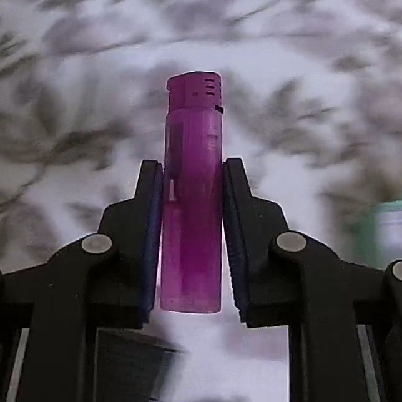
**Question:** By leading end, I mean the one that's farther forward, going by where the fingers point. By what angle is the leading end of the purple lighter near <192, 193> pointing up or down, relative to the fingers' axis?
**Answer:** 50 deg up.

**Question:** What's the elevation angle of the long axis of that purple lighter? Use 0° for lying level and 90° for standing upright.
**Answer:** 10 deg.

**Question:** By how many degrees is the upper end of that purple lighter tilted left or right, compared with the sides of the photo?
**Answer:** 2 deg right.

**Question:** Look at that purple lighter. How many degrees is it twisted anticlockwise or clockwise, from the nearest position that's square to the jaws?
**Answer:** 3 deg clockwise.

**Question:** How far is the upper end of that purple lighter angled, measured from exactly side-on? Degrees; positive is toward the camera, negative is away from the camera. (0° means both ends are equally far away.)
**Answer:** -7

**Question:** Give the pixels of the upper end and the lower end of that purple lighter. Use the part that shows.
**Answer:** <196, 71> and <187, 313>

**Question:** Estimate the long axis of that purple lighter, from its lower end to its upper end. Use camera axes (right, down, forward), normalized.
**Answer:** [0.03, -1.00, 0.09]

